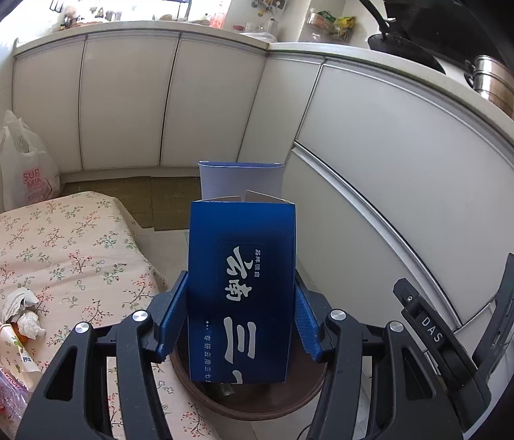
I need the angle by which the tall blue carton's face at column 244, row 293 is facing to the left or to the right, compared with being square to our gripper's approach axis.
left by 2 deg
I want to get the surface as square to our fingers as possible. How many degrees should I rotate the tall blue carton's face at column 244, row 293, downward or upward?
turn it down by 22 deg
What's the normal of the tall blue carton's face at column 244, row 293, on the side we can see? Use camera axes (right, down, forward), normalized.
x=0.06, y=-0.14, z=-0.99
